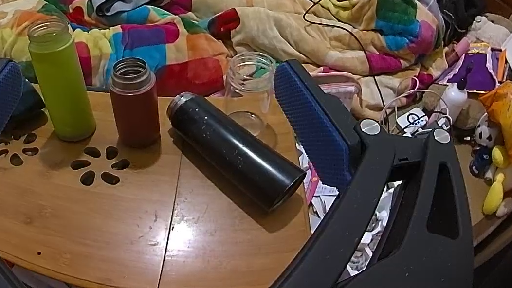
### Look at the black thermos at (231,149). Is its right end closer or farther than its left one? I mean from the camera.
Closer

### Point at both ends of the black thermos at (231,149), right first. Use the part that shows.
(289,197) and (174,97)

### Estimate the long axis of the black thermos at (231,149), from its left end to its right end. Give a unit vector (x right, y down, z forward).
x=0.72, y=0.60, z=-0.36

